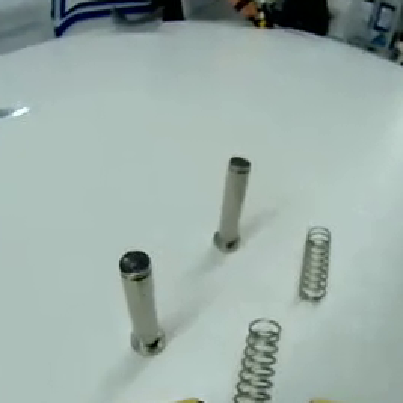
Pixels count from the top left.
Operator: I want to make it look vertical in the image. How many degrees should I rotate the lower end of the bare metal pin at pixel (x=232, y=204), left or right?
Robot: turn it 8° right
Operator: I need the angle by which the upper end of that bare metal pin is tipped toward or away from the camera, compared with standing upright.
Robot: 1° toward
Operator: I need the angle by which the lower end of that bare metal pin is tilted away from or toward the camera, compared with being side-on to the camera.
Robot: 39° away
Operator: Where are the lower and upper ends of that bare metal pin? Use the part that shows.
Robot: (x=226, y=251) and (x=239, y=157)
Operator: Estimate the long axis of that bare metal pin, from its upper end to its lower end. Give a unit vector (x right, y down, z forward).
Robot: x=-0.04, y=0.79, z=0.62
